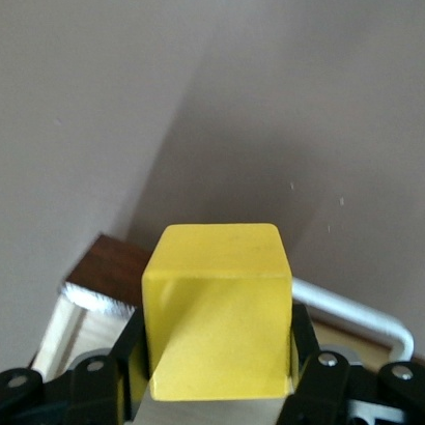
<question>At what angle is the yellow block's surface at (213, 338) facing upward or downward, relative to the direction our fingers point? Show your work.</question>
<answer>Normal (right, down, forward): [-0.08, 0.25, -0.96]
Fingers: [0.08, -0.20, 0.98]
Result: down by 3°</answer>
